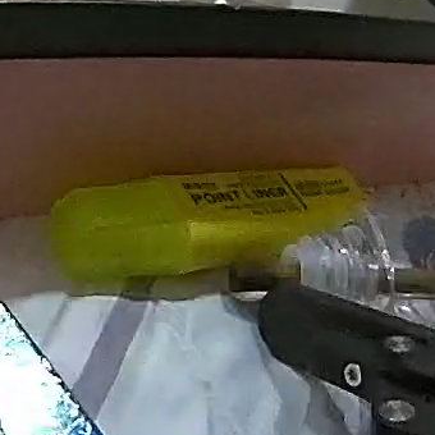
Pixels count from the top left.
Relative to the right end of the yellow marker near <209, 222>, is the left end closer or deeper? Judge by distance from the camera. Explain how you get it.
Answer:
Ends: left <53, 252>; right <363, 190>
Axis, right to left (right, down, forward): [-0.78, 0.14, -0.61]
Result: closer
